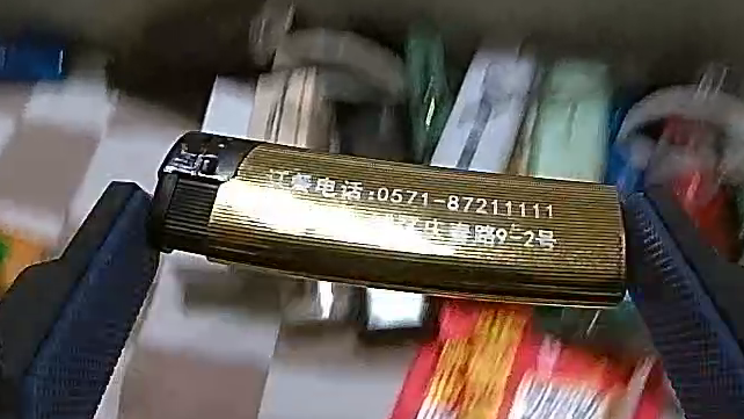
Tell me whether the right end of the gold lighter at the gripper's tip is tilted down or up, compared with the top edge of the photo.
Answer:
down
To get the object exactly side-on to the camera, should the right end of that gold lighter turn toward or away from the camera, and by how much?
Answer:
turn it away from the camera by 1°
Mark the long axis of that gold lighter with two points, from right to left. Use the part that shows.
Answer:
<632, 259> and <155, 180>
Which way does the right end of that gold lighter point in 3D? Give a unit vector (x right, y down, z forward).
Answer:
(0.98, 0.17, -0.05)
